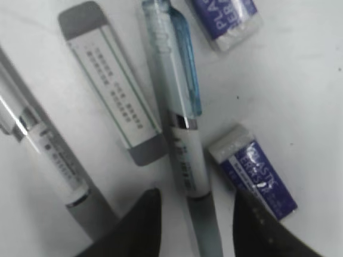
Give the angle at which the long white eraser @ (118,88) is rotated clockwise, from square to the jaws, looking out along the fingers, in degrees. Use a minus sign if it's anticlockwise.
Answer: -25
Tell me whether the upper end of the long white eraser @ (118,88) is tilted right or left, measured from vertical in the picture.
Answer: left
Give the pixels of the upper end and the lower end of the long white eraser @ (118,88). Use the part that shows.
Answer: (73,6) and (156,160)
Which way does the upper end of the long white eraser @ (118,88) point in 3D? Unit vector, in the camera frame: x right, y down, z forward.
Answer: x=-0.43, y=-0.87, z=-0.25
